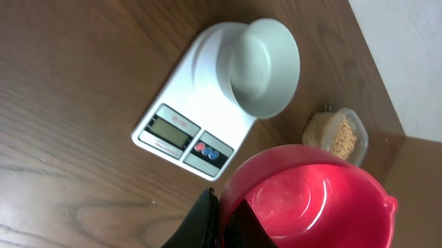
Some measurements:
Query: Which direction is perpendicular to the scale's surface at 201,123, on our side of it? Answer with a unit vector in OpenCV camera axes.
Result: (0.45, 0.34, -0.82)
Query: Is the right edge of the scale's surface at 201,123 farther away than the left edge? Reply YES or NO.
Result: YES
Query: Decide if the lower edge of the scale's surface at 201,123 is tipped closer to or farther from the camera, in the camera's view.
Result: Farther from the camera
